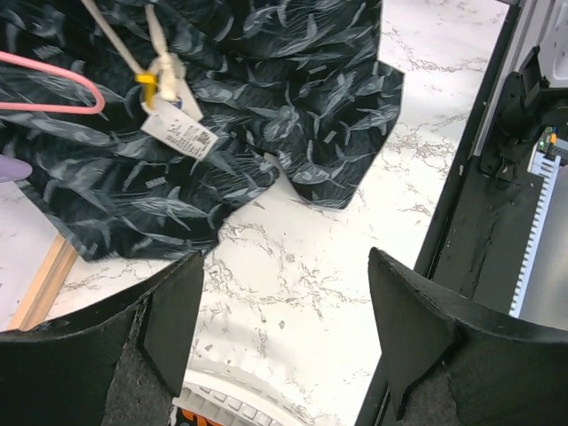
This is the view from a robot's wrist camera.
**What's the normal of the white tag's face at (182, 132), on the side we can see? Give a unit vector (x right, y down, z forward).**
[0.54, 0.60, -0.59]

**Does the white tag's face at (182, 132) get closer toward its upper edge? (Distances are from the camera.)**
Yes.

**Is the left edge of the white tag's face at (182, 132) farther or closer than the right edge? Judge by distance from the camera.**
Closer.

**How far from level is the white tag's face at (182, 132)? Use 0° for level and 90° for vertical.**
67°.

